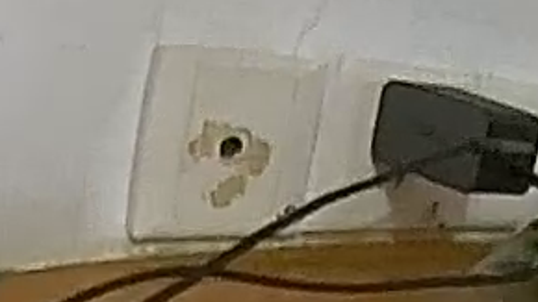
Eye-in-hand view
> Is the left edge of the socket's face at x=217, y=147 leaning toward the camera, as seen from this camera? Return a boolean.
True
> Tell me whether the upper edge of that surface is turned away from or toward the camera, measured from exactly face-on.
Toward.
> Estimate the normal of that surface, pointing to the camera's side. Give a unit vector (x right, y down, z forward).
(0.59, 0.18, -0.79)
